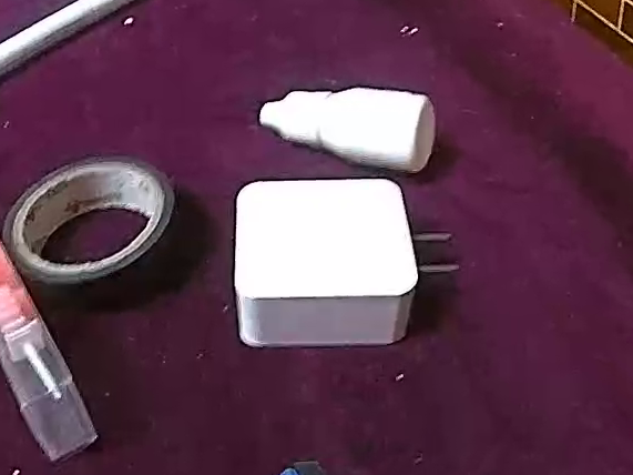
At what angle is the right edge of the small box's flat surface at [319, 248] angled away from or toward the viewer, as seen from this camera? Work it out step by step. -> Normal (right, down, forward): x=0.00, y=-0.68, z=-0.73
Result: 0°
